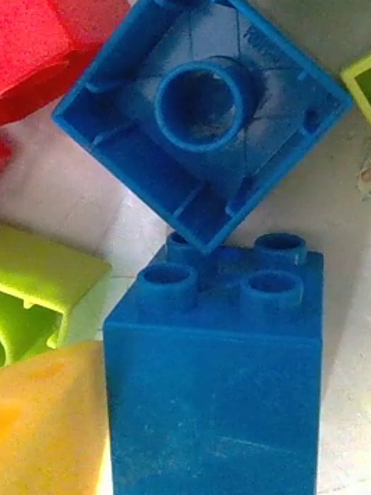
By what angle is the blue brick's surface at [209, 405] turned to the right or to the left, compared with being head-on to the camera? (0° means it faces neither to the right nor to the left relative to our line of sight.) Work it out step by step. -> Normal (right, down, forward): [-0.25, 0.37, -0.89]
Result: 15° left
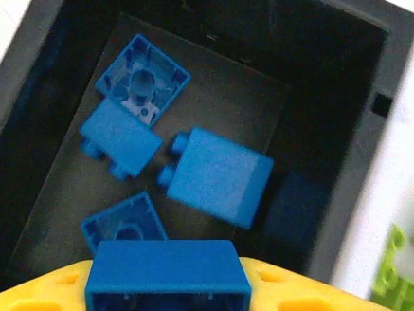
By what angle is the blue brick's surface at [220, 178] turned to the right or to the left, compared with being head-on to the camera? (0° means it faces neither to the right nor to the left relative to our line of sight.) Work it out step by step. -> Normal (right, down, forward): [0.18, -0.06, -0.98]
Result: 12° right
